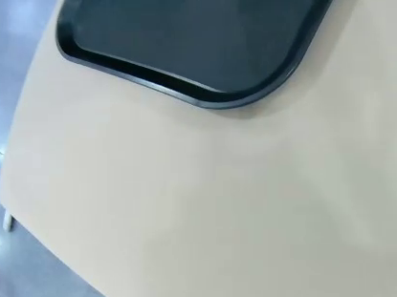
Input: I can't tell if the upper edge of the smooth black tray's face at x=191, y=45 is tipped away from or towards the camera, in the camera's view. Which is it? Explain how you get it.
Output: Normal (right, down, forward): (-0.45, -0.08, -0.89)
Result: Away from the camera
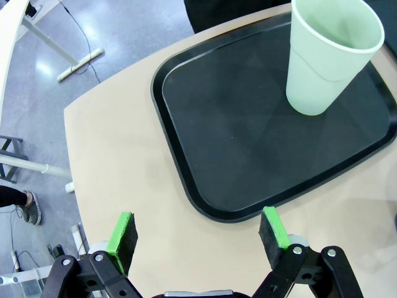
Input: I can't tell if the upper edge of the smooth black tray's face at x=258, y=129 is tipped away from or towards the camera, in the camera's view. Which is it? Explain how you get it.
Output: Normal (right, down, forward): (-0.21, -0.23, -0.95)
Result: Away from the camera
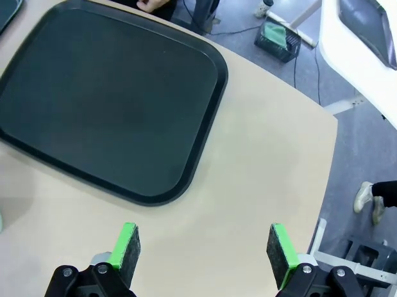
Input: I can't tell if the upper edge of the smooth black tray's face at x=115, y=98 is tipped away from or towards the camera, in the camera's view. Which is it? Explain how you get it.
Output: Normal (right, down, forward): (0.24, -0.15, -0.96)
Result: Away from the camera
